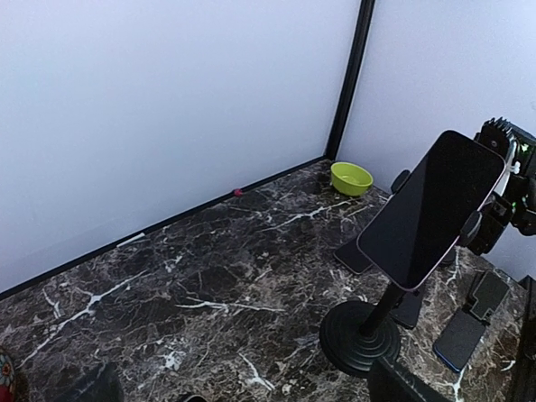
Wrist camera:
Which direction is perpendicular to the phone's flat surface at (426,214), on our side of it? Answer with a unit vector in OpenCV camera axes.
[-0.52, -0.44, -0.73]
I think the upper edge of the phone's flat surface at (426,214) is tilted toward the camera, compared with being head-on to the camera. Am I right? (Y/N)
N
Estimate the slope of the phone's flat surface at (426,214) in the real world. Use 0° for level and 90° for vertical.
47°
